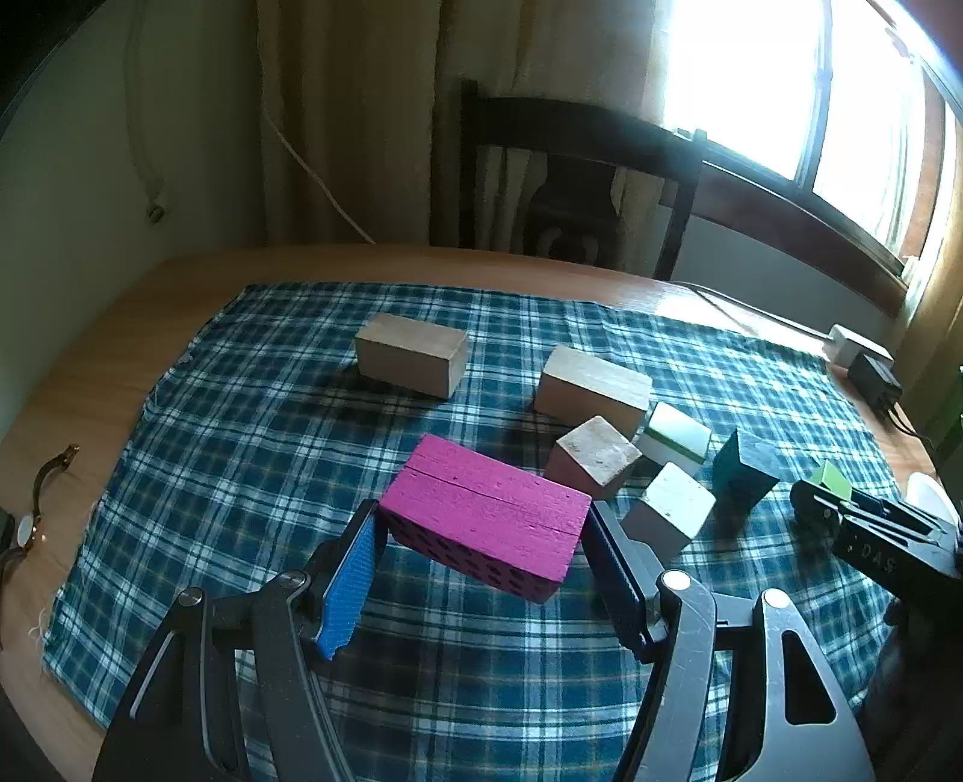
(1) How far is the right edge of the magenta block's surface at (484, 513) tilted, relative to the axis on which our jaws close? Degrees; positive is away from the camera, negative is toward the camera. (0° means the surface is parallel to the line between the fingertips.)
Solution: 0
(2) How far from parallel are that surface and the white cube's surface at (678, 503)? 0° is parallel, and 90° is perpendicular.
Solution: 5°
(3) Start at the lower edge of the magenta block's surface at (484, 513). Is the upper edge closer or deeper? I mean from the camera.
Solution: Deeper
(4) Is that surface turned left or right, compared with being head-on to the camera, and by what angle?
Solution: Right by 1°
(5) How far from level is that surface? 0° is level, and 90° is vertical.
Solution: 5°
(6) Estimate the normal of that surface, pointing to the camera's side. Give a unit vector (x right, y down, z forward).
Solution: [0.01, -0.70, -0.71]
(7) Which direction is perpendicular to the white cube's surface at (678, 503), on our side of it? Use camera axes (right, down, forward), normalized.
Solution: [0.07, -0.74, -0.67]
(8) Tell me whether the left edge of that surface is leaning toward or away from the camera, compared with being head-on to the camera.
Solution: Toward
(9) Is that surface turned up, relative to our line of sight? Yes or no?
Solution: Yes
